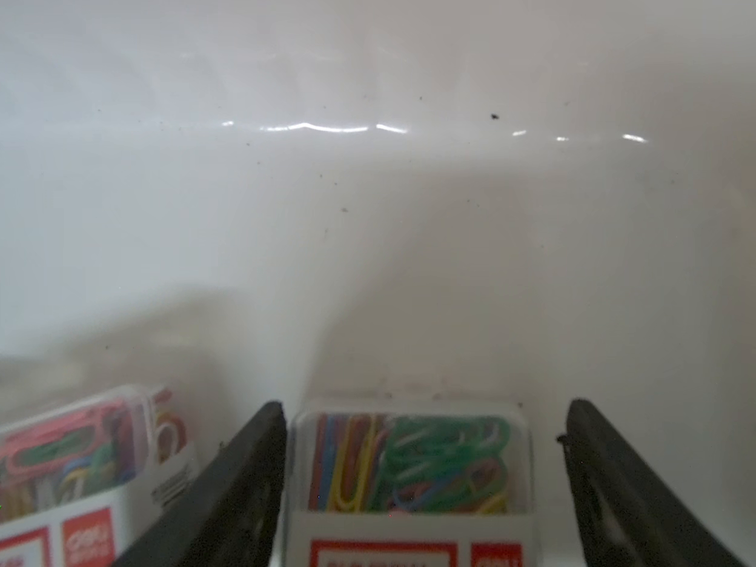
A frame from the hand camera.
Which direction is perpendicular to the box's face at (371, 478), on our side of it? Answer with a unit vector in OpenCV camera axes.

x=-0.11, y=-0.08, z=-0.99

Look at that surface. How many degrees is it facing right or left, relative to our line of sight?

7 deg left

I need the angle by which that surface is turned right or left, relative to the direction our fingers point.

0 deg

